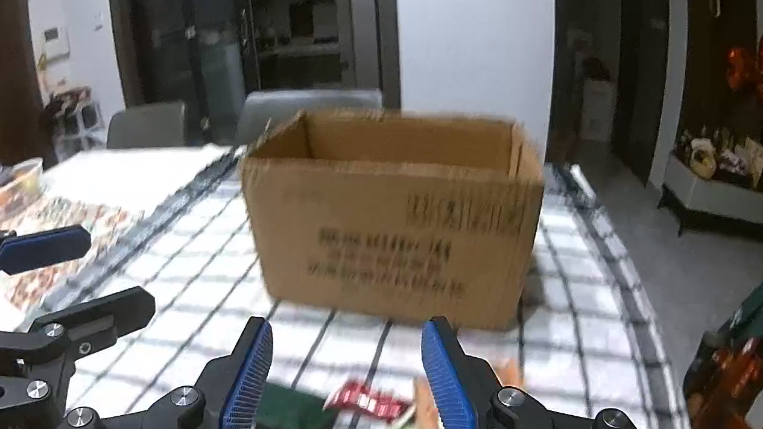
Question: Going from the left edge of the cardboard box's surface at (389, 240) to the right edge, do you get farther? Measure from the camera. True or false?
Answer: False.

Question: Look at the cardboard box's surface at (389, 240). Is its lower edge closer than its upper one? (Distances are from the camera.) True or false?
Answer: False.

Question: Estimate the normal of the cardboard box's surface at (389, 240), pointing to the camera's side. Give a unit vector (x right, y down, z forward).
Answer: [-0.21, 0.52, -0.83]

